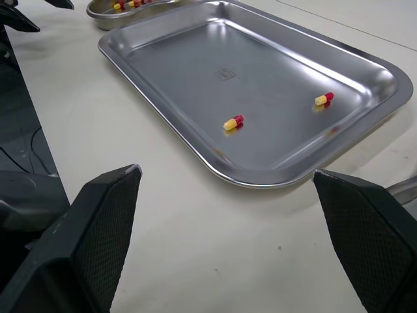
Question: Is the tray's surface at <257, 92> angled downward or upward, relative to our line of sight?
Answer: upward

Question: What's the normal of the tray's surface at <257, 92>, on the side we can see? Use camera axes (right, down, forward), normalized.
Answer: x=-0.06, y=-0.65, z=-0.76

